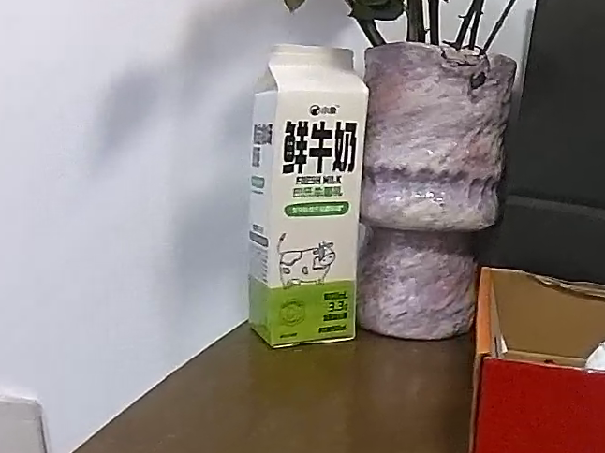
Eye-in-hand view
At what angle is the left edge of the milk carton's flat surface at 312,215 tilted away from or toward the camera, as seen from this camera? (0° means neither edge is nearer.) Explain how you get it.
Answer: Normal (right, down, forward): x=0.30, y=0.13, z=-0.95
Result: 18° toward the camera
